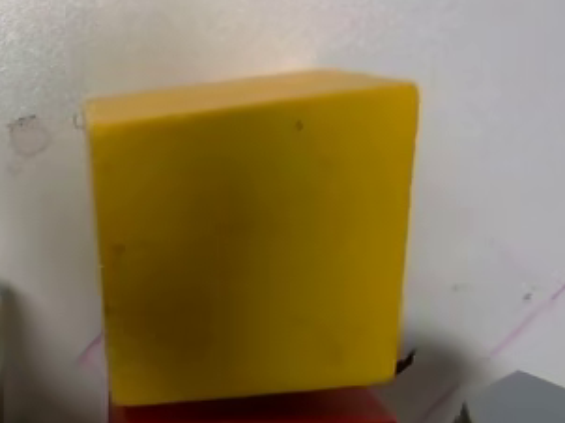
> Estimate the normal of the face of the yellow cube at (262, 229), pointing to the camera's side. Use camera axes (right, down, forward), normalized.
[0.25, 0.18, -0.95]
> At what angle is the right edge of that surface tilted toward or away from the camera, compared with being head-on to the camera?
Away from the camera by 13 degrees
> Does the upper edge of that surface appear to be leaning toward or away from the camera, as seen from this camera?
Toward the camera
